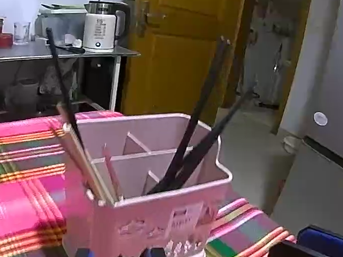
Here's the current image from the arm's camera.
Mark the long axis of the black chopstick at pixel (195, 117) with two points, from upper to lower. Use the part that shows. (227, 39) and (161, 196)
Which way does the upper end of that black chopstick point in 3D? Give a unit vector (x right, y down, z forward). (0.38, -0.91, -0.20)
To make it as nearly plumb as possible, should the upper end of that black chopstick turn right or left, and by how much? Turn it left by 9 degrees.
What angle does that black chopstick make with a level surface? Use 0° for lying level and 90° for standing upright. 77 degrees.
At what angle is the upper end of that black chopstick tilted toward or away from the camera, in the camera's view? Toward the camera by 8 degrees.
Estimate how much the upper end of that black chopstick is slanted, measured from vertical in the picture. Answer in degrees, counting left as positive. -23
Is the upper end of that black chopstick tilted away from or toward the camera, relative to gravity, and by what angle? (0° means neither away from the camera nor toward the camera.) Away from the camera by 10 degrees.
